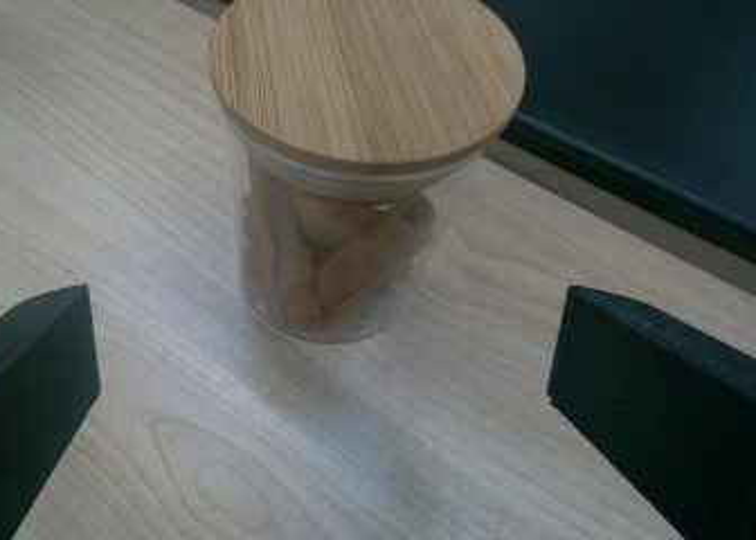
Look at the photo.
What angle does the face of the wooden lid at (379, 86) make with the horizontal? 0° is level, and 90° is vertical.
3°
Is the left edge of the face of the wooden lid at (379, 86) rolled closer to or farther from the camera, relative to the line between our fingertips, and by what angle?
0°
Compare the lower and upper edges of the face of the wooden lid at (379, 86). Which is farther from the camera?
Upper
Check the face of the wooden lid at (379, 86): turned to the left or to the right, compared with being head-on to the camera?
Right
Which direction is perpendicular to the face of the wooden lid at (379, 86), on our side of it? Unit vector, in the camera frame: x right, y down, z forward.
[0.18, -0.52, -0.84]
